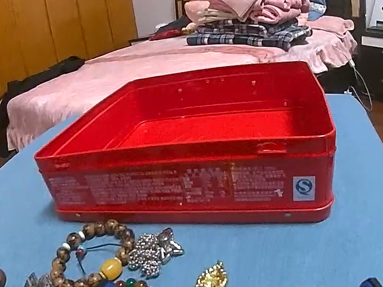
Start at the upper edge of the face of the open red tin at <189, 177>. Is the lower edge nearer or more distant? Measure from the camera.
More distant
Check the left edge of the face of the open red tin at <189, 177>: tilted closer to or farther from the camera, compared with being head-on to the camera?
Farther
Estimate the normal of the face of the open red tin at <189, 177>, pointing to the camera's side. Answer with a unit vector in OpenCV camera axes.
[-0.25, 0.44, -0.87]
